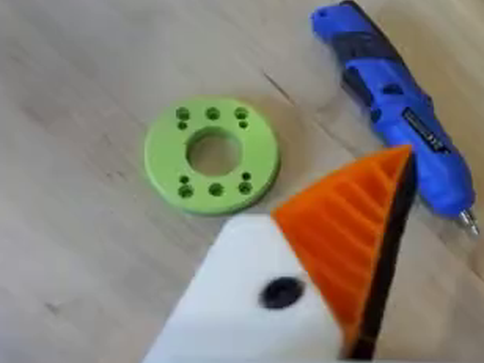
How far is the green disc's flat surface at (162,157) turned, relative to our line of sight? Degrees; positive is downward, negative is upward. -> -16
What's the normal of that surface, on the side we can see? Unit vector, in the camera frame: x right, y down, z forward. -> (0.02, -0.23, -0.97)
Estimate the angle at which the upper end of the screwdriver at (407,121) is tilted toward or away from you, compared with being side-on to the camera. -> 11 degrees away.
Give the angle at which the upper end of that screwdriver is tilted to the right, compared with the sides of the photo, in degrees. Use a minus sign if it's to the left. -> -34
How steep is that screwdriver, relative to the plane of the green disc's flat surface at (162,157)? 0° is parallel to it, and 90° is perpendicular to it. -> 2 degrees.
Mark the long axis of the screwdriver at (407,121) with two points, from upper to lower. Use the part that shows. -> (328,3) and (481,231)
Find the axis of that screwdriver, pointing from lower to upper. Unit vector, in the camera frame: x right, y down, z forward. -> (-0.50, -0.83, 0.23)
